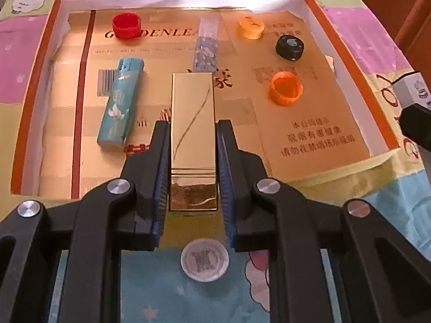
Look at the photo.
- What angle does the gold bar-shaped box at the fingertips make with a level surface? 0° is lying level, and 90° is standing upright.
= 11°
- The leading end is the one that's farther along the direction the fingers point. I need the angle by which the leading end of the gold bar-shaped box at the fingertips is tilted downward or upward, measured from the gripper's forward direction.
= Up by 41°
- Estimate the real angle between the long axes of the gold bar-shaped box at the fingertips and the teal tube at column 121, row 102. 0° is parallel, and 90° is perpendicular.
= 8°
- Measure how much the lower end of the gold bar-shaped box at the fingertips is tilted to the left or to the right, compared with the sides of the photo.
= 0°
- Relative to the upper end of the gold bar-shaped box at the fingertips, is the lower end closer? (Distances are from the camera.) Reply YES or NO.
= YES
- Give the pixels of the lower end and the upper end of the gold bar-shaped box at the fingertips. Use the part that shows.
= column 192, row 213 and column 192, row 72
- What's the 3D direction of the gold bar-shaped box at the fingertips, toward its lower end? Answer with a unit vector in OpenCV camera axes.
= x=0.03, y=0.98, z=-0.22
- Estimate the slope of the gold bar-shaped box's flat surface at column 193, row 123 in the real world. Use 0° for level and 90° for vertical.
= 9°
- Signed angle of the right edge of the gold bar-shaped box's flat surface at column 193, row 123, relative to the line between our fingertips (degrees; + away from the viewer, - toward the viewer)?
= 2
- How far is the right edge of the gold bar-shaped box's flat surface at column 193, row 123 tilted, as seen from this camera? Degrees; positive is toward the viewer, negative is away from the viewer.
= -3
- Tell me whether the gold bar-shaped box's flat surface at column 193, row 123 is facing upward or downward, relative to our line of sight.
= Up
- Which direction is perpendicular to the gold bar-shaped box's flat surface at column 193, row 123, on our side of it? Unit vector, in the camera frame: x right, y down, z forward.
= x=0.11, y=-0.26, z=-0.96
